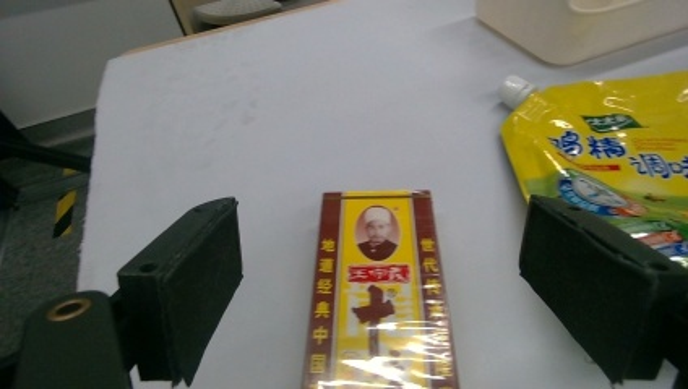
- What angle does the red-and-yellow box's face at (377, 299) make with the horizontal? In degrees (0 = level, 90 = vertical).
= 1°
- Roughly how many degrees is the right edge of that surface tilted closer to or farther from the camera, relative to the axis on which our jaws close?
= closer to the camera by 4°
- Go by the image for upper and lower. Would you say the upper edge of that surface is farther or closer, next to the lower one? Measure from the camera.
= farther
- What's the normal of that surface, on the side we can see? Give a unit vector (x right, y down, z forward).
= x=-0.06, y=-0.66, z=-0.75
